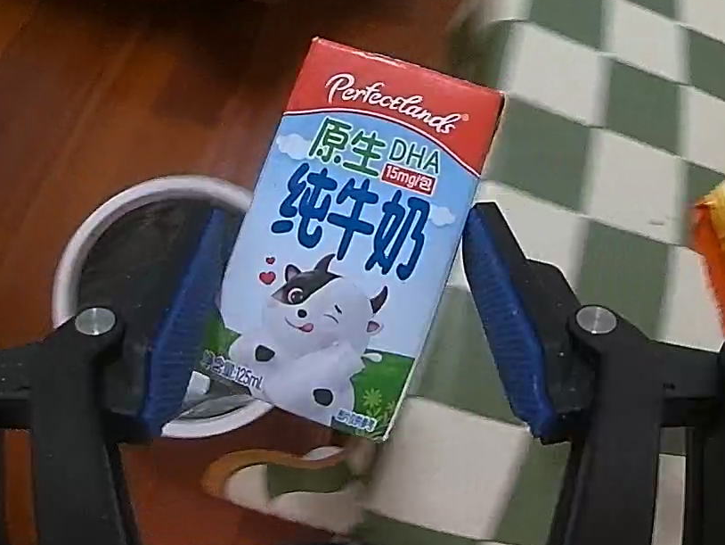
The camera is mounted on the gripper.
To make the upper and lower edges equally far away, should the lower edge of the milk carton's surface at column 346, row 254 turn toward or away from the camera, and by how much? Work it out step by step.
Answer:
Normal (right, down, forward): x=0.01, y=0.07, z=-1.00
Result: Turn it toward the camera by 2°.
